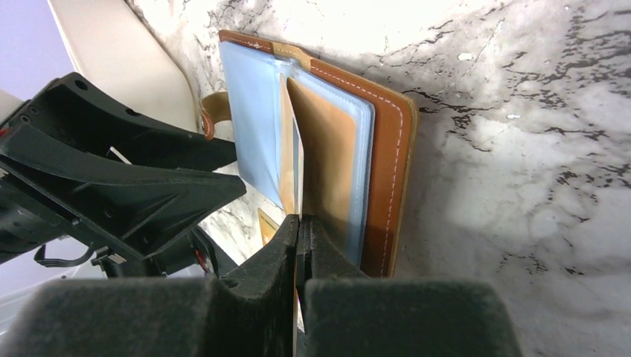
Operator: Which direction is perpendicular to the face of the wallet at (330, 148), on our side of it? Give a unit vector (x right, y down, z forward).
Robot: [-0.82, 0.22, -0.53]
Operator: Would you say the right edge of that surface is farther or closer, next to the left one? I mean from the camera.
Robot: Closer
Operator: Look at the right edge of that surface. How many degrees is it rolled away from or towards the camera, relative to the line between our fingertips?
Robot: Towards the camera by 55 deg
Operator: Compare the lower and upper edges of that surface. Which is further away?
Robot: The lower edge
